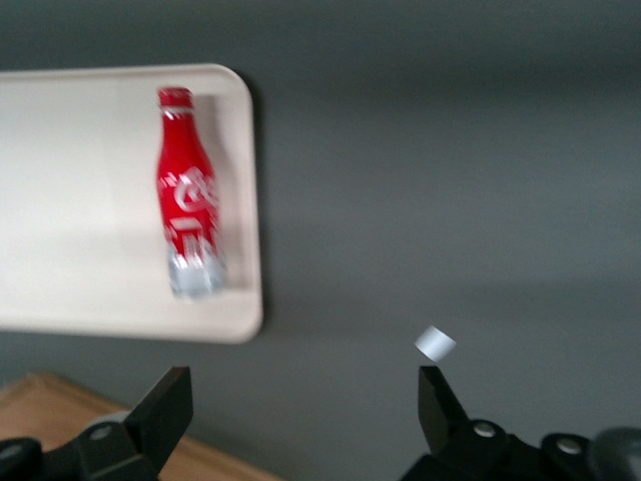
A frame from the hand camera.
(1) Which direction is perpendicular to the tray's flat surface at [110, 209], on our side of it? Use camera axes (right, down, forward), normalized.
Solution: x=-0.13, y=0.19, z=-0.97
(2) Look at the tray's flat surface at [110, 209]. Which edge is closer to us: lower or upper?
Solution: The upper edge
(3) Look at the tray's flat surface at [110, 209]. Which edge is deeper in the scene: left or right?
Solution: The left edge
